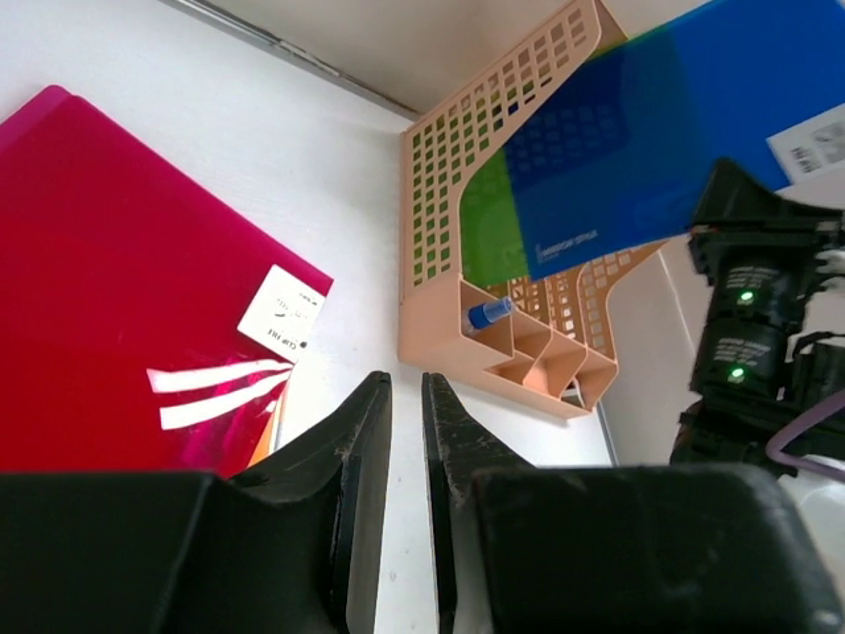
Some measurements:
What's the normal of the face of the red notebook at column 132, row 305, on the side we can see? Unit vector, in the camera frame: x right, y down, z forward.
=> [0.65, -0.33, -0.68]
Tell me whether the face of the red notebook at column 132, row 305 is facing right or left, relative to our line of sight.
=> right
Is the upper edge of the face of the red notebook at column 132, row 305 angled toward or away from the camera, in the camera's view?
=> away from the camera
